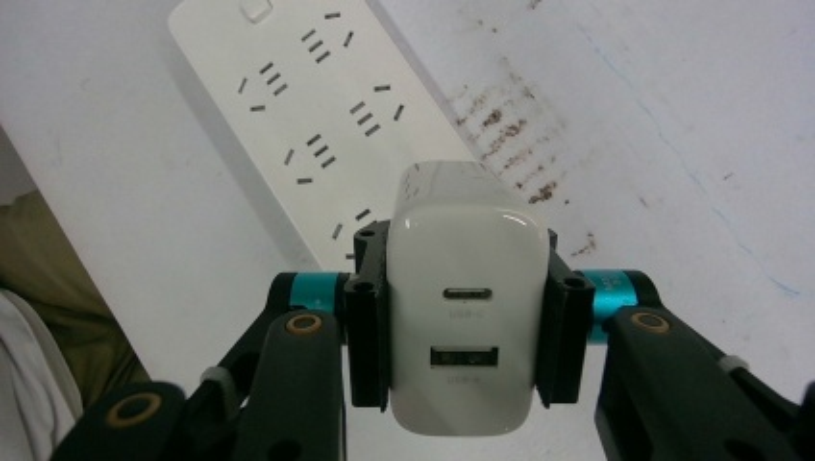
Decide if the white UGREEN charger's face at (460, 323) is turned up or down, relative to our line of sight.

down

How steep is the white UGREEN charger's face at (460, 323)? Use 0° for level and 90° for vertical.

17 degrees

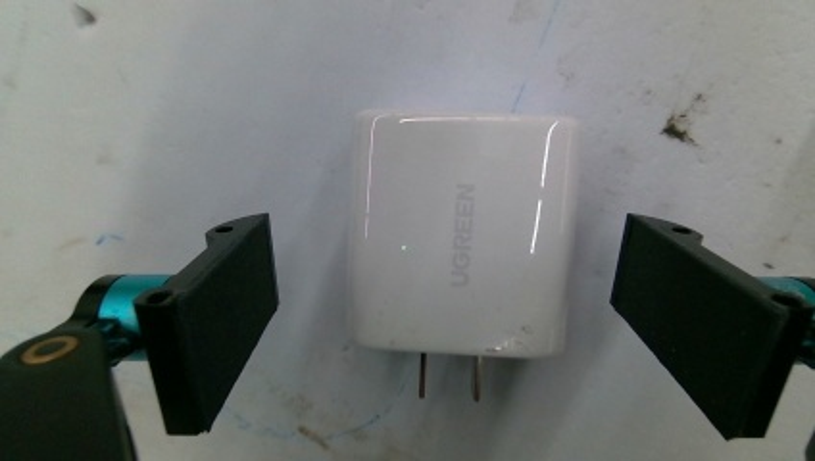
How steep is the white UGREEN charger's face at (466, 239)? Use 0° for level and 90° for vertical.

3 degrees

